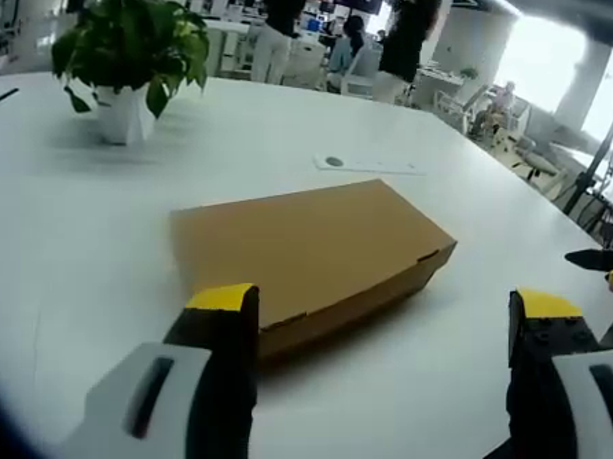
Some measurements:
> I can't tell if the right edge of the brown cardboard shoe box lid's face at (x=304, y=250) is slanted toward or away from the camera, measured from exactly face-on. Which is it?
away from the camera
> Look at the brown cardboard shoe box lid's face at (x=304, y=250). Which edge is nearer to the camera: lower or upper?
the lower edge
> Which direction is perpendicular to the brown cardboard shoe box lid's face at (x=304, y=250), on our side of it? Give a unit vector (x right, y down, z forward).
x=0.15, y=-0.74, z=-0.65
